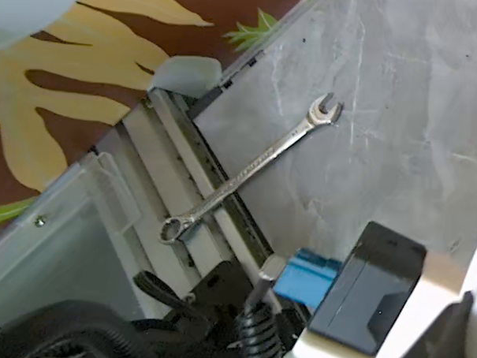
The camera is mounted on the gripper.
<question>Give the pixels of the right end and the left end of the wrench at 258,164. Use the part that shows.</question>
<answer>338,99 and 162,241</answer>
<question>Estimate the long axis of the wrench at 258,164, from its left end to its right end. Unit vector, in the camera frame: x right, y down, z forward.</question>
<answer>(0.67, -0.60, -0.43)</answer>
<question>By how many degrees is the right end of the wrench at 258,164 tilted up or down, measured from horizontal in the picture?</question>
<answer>39° up</answer>
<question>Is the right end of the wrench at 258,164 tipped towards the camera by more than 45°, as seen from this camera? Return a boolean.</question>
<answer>false</answer>
